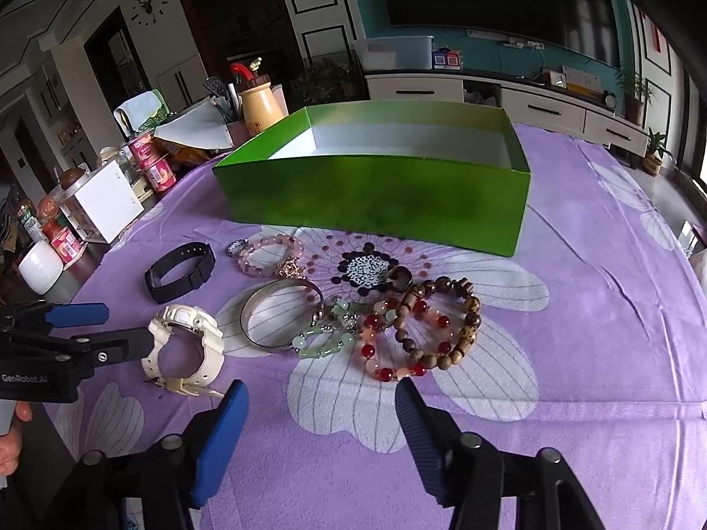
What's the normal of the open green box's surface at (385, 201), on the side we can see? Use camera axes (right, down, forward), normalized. x=-0.35, y=0.69, z=-0.64
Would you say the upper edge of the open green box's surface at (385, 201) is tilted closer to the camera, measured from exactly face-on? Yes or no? yes
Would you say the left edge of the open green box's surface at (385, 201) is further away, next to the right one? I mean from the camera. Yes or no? yes
